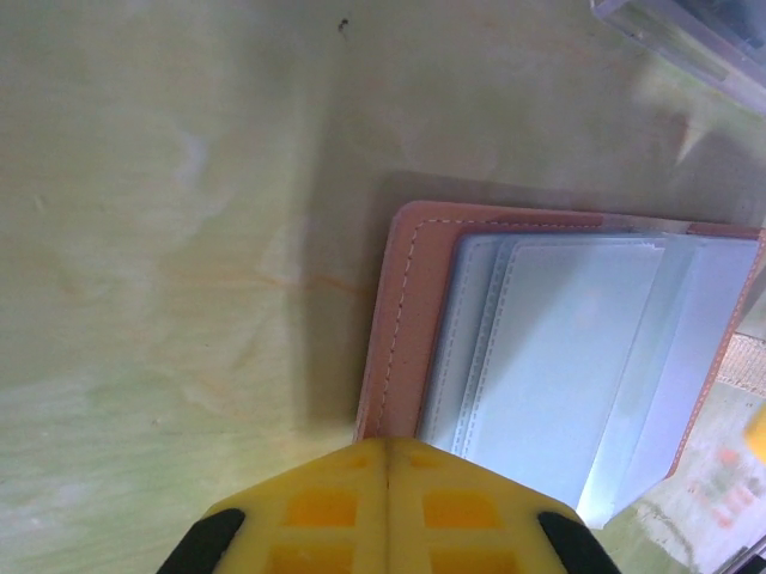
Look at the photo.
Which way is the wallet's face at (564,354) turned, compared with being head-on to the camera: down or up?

Down.

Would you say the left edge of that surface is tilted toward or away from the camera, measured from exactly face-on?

Toward.

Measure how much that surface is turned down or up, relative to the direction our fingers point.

Up by 10°.

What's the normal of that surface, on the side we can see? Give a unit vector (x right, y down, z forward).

(0.52, 0.28, -0.80)

